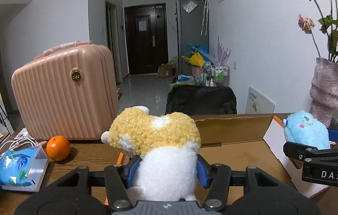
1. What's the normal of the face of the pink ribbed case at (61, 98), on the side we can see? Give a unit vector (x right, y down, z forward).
[0.05, 0.40, -0.91]
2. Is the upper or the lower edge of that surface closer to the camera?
upper
